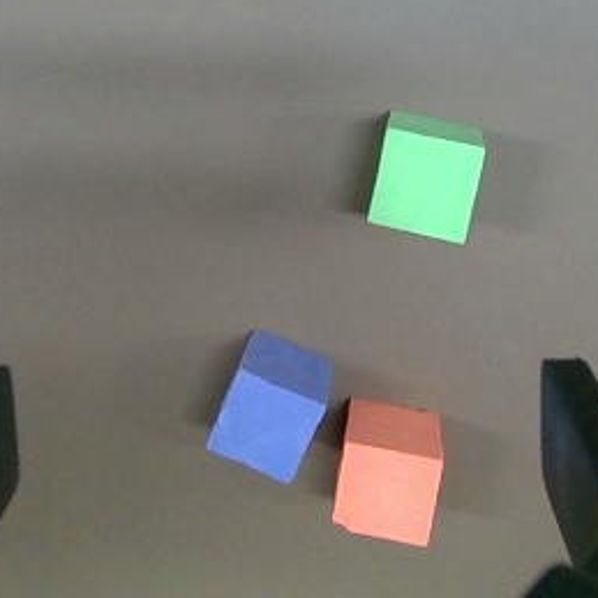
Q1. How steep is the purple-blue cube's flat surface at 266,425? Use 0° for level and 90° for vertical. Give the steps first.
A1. Normal (right, down, forward): (-0.08, 0.36, -0.93)
Up: (-0.09, 0.38, -0.92)
Result: 1 deg

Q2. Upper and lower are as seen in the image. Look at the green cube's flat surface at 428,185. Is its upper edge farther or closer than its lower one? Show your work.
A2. Normal (right, down, forward): (-0.11, 0.36, -0.93)
Result: closer

